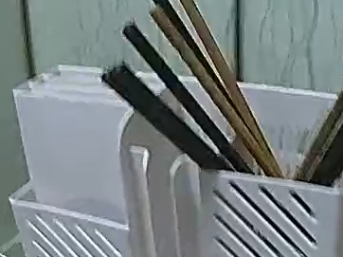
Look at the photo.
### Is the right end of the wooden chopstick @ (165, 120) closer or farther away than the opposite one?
farther away

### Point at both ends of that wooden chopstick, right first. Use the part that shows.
(222, 174) and (108, 67)

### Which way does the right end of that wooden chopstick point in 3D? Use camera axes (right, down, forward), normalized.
[0.63, 0.59, 0.51]

